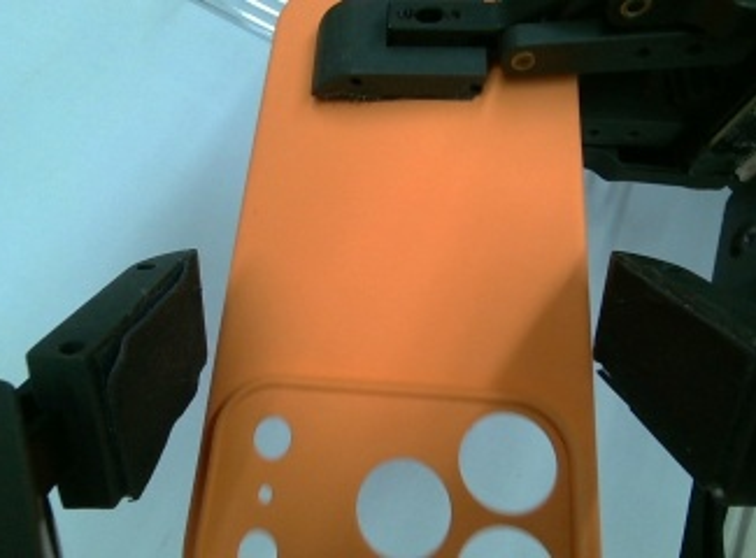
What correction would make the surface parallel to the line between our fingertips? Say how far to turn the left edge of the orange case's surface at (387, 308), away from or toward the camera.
Turn it 1° toward the camera.
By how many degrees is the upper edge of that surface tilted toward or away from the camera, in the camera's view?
13° away.
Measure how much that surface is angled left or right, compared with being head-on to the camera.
1° right.
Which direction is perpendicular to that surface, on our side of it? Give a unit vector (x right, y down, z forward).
x=-0.01, y=-0.28, z=-0.96
